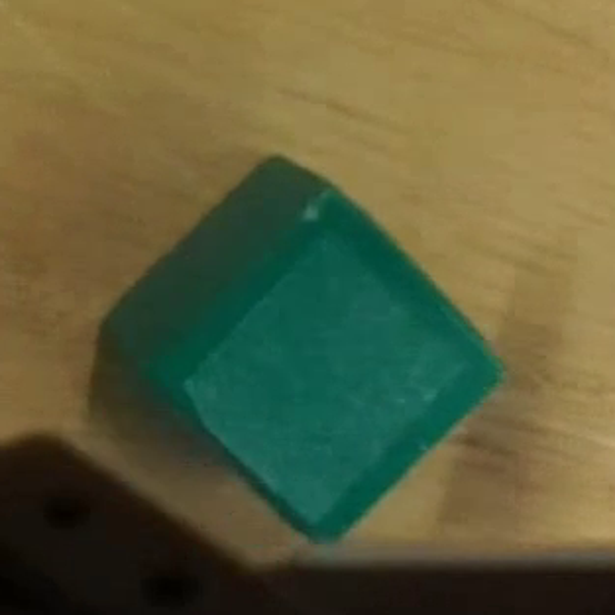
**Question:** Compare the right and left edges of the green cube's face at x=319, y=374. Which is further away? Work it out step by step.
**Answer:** Normal (right, down, forward): (0.31, 0.19, -0.93)
Result: right

